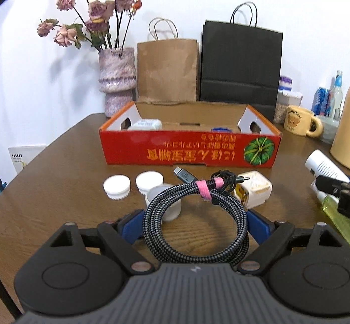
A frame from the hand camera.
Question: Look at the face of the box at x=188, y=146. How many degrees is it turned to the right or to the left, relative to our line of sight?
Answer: 0 degrees

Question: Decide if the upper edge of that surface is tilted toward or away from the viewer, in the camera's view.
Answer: Toward the viewer

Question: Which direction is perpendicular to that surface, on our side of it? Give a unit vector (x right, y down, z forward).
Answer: x=-0.07, y=0.55, z=-0.83

